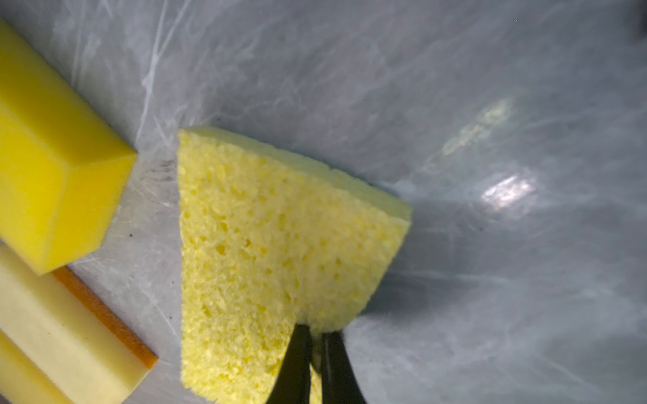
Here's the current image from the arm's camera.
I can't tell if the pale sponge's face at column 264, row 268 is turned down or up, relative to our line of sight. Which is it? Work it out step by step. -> Normal (right, down, forward): [-0.24, 0.31, -0.92]
Result: Down
